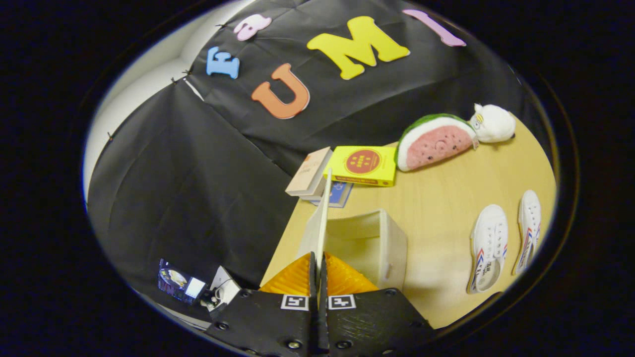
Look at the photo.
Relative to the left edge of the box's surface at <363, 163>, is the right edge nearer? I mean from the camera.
yes
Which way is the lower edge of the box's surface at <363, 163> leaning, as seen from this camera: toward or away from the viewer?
toward
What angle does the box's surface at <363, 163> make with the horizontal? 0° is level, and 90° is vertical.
21 degrees
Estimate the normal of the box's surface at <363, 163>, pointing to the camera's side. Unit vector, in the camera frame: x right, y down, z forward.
x=-0.40, y=-0.56, z=-0.73
